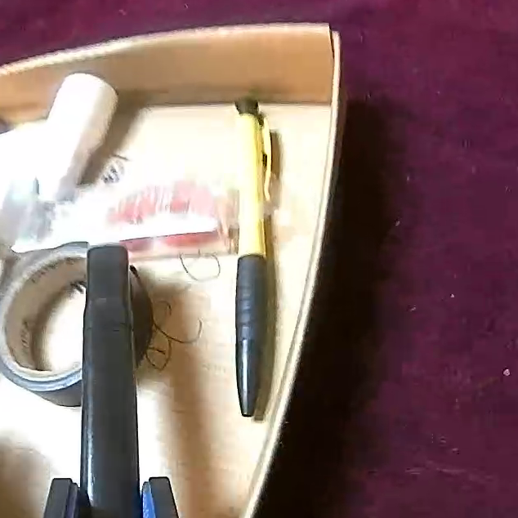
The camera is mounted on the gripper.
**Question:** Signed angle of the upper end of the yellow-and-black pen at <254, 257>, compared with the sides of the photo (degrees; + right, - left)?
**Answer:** 2

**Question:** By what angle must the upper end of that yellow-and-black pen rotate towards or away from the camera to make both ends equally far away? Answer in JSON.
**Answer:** {"turn": "towards", "degrees": 36}

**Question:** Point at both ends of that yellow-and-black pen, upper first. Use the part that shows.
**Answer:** <254, 99> and <244, 416>

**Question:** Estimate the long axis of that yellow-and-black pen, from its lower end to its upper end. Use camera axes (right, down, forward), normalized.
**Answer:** [0.03, -0.84, 0.53]

